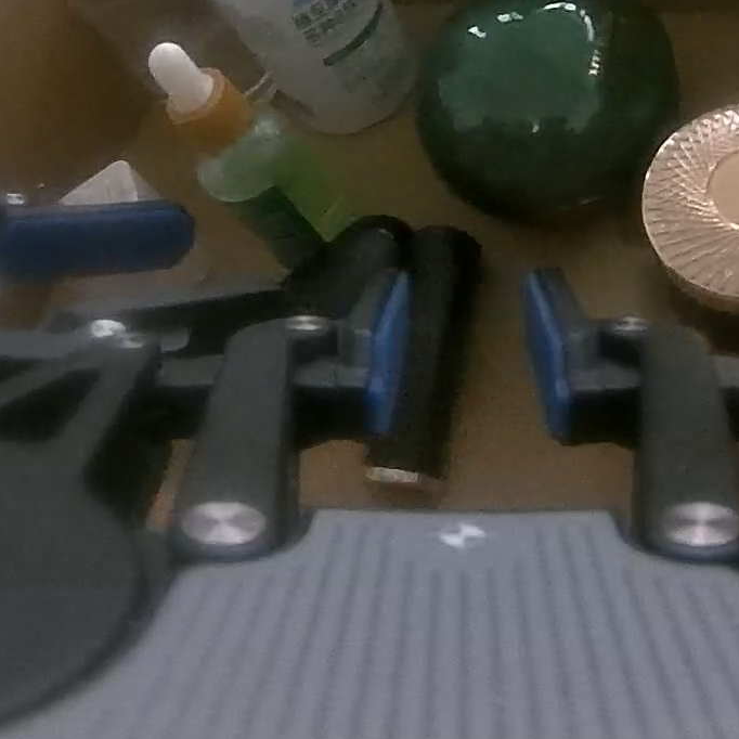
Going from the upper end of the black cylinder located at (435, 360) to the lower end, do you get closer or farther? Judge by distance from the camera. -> closer
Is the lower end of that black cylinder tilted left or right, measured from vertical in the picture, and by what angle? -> left by 7°
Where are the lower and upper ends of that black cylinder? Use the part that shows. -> (419, 492) and (452, 226)
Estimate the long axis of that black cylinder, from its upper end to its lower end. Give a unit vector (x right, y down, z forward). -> x=-0.15, y=0.92, z=-0.35
